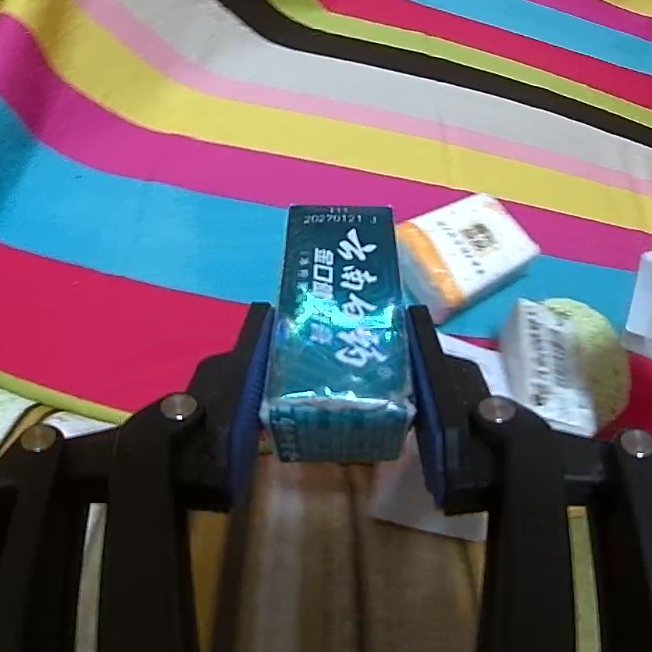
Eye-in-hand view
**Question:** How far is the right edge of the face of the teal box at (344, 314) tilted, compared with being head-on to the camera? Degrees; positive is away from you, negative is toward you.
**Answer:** -2

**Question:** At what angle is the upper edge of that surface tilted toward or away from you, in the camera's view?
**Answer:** Away by 40°.

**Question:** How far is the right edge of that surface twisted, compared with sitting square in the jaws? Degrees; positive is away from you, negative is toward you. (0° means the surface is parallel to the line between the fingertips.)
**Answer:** -3

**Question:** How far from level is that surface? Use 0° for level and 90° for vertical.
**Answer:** 18°.

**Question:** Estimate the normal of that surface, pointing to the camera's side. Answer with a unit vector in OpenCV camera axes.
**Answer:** x=-0.05, y=-0.62, z=-0.78

